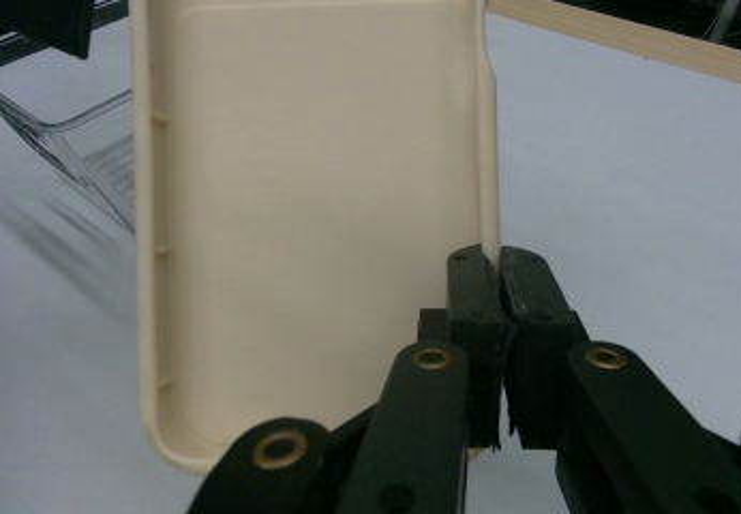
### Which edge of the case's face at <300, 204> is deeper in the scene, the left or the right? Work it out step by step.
Normal (right, down, forward): (-0.16, 0.01, -0.99)
Result: left

